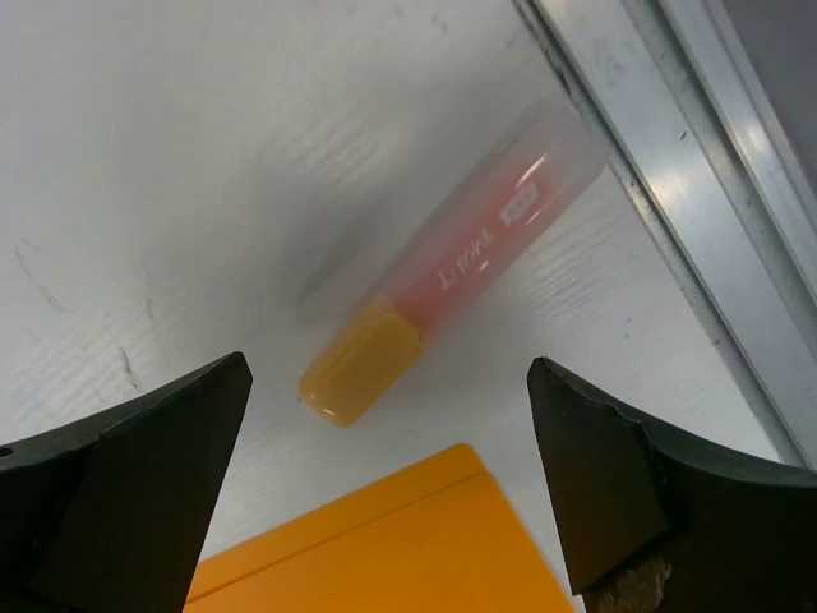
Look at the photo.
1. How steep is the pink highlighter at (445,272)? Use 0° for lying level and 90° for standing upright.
7°
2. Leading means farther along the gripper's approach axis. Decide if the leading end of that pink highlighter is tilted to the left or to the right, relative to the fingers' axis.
right
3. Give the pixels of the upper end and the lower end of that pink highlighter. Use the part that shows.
(580,120) and (319,412)
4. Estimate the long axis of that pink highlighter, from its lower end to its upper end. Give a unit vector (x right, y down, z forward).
(0.66, -0.74, -0.13)
